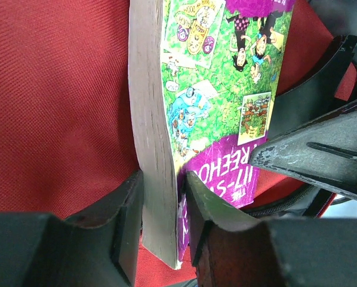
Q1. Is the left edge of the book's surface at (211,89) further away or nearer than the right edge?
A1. nearer

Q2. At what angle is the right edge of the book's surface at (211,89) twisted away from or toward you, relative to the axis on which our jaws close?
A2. away by 39 deg

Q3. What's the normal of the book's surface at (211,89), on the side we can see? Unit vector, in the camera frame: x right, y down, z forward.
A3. [0.66, 0.24, -0.71]

